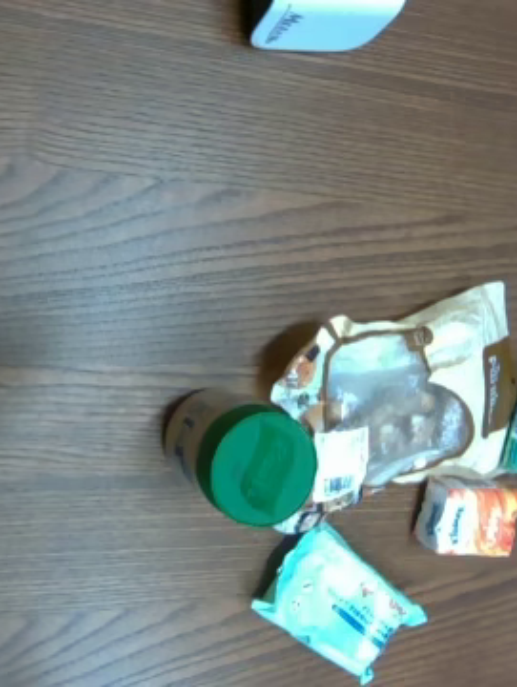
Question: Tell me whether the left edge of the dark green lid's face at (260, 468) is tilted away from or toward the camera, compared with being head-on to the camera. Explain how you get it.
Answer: Normal (right, down, forward): [0.40, 0.05, -0.92]
Result: toward

